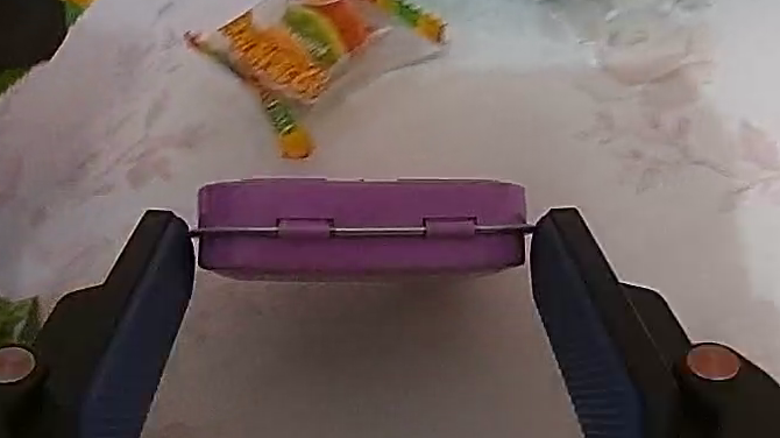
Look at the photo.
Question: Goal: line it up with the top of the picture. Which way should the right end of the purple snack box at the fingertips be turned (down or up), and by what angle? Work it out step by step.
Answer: Ends: right column 526, row 222; left column 198, row 233
Result: turn it down by 2°

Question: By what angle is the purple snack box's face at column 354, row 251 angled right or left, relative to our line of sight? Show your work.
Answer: Normal (right, down, forward): x=0.05, y=0.01, z=-1.00
Result: 0°

